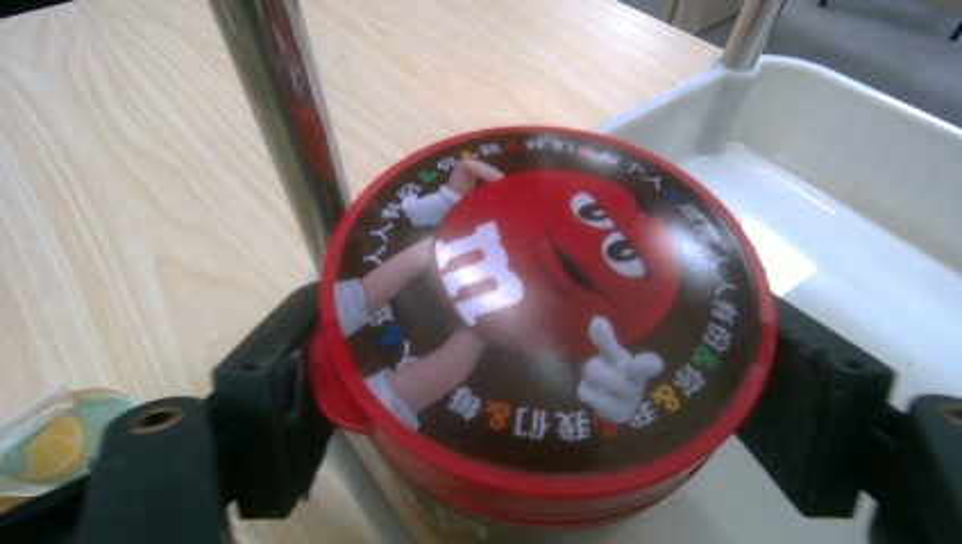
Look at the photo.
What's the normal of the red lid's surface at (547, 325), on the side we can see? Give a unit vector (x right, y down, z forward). (0.00, -0.58, -0.81)
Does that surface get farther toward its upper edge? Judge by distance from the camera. Yes
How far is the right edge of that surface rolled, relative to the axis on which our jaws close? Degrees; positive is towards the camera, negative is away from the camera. 1
